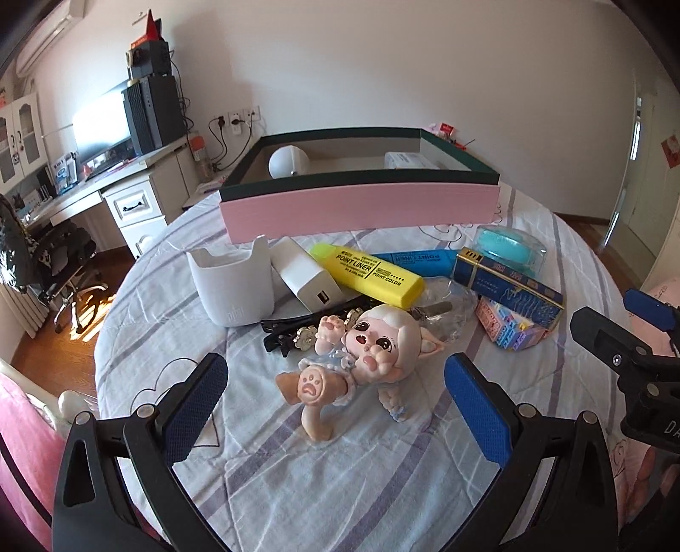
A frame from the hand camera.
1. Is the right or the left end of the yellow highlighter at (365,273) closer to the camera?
The right end.
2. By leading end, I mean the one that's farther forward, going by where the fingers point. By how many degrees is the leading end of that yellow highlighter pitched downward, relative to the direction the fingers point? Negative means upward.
-6
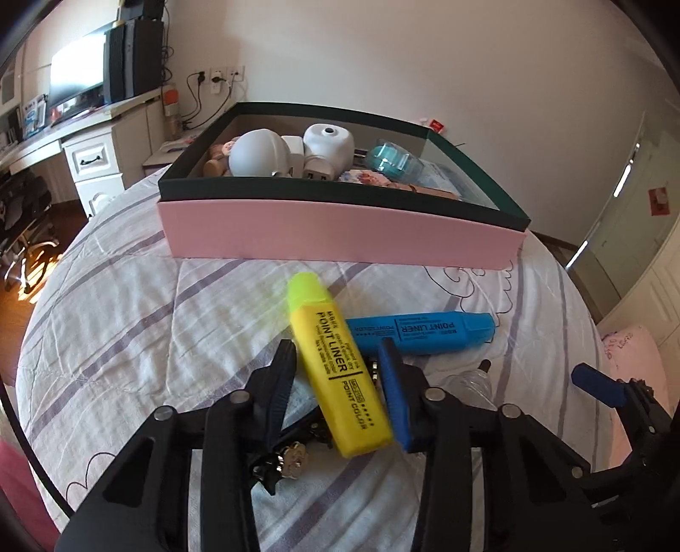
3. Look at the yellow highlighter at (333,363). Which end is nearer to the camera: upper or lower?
The lower end.
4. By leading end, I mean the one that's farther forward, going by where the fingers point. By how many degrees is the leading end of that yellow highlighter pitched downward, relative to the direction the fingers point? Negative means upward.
-31
